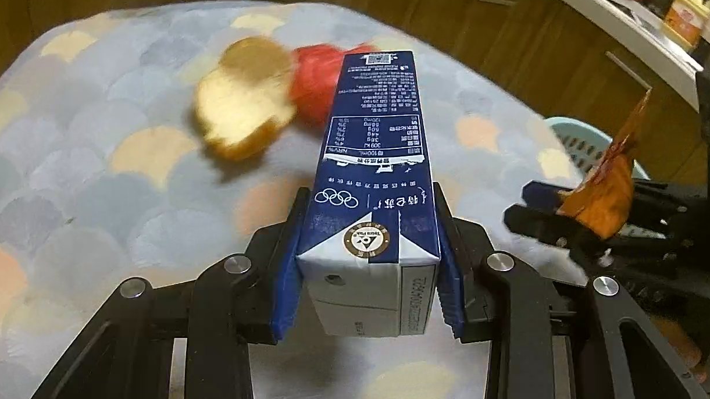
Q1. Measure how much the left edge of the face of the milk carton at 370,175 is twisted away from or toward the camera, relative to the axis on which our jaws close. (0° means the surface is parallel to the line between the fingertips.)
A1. 3° away

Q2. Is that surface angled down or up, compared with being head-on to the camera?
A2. up

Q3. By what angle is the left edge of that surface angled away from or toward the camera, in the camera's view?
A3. 3° away

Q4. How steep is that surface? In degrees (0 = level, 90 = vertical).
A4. 21°

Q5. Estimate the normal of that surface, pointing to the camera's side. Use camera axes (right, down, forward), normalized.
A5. x=-0.07, y=-0.64, z=-0.76

